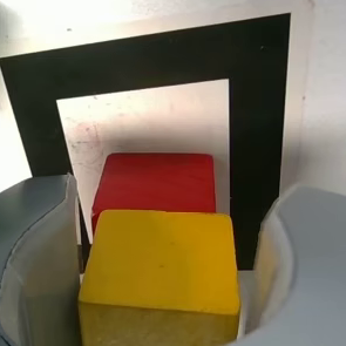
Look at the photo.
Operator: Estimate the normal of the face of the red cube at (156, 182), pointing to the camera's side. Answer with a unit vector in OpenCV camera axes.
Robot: (0.00, -0.84, -0.53)
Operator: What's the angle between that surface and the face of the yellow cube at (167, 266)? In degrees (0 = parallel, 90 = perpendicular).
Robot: 3 deg
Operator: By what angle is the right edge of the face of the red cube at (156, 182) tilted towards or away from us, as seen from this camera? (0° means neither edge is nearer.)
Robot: Towards us by 1 deg
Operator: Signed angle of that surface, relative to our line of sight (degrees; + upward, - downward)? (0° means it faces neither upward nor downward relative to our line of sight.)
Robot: 57
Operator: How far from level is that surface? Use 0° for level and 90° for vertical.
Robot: 89 deg
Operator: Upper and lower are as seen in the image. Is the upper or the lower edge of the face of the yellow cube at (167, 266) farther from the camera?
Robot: The upper edge
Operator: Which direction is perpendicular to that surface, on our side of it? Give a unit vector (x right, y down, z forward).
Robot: (0.00, -0.82, -0.58)
